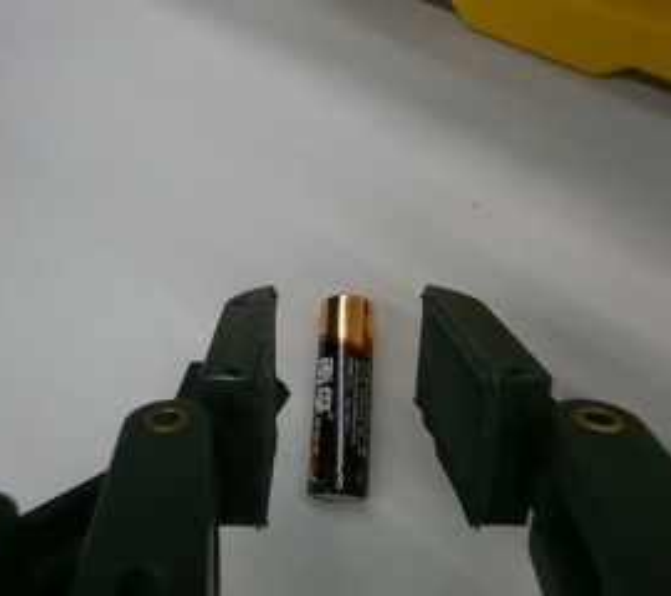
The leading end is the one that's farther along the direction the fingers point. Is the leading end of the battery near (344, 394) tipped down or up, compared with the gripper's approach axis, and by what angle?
46° up.
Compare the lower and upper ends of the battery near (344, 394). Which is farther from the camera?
The upper end.
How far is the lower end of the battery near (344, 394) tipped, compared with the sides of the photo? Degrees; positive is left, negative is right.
5
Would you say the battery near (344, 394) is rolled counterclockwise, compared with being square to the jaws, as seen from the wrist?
No.
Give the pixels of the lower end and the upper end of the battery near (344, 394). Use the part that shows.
(335, 500) and (352, 295)
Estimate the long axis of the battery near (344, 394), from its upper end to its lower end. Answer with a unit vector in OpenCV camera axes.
[-0.09, 0.89, -0.44]
